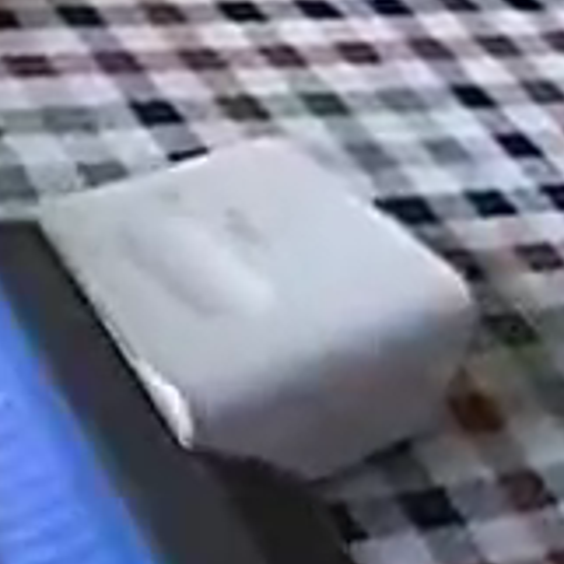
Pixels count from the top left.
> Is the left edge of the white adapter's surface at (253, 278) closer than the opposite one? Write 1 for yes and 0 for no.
1
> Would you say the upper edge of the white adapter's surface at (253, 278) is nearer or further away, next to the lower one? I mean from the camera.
Further away.
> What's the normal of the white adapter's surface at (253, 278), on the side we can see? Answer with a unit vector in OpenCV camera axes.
x=0.34, y=-0.77, z=-0.55
